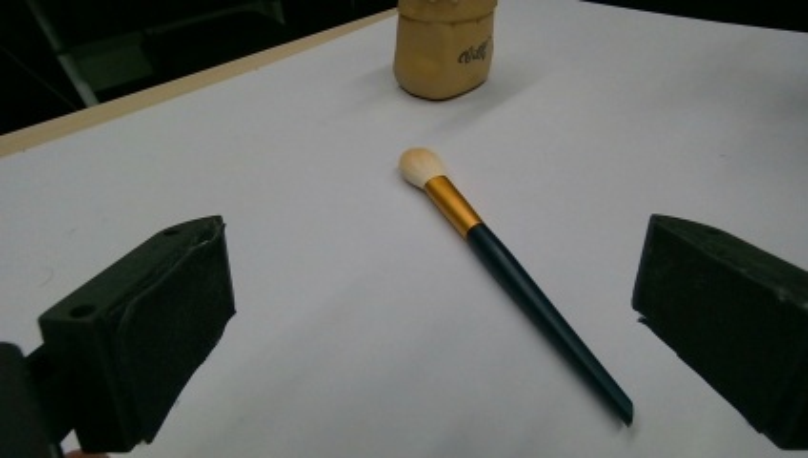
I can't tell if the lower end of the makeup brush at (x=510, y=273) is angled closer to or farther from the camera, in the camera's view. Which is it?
Closer to the camera.
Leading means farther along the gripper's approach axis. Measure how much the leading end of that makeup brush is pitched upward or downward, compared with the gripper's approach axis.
25° upward.
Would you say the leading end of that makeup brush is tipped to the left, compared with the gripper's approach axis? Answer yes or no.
Yes.
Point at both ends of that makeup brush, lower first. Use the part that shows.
(x=635, y=420) and (x=406, y=151)
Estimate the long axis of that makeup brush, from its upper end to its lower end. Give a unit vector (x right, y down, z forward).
x=0.41, y=0.61, z=-0.67
